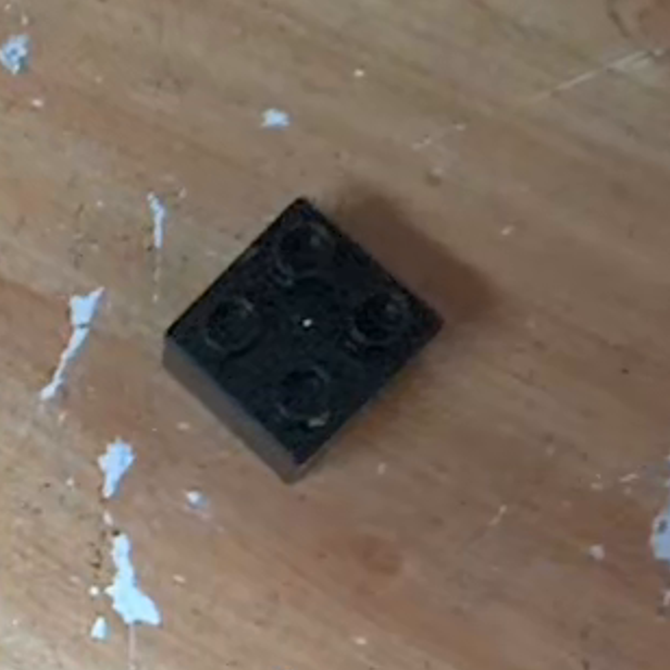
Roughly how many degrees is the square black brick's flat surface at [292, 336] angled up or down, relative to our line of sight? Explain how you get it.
Normal (right, down, forward): (0.13, -0.25, -0.96)
Result: Up by 14 deg
